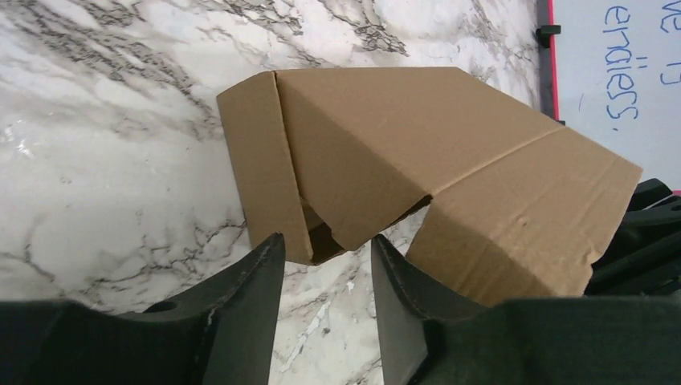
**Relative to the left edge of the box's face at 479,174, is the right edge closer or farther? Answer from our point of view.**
farther

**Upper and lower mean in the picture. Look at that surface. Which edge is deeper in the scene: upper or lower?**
the upper edge

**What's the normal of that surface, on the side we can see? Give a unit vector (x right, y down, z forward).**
x=0.24, y=-0.75, z=-0.62

